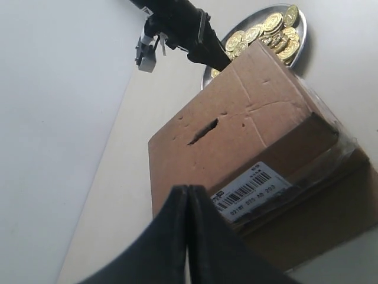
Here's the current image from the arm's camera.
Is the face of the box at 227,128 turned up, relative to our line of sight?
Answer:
yes
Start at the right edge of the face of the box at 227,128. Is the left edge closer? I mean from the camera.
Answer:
no
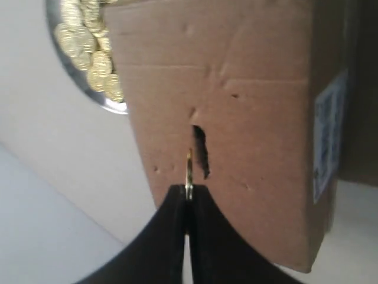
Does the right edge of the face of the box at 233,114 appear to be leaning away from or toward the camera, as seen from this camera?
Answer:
toward
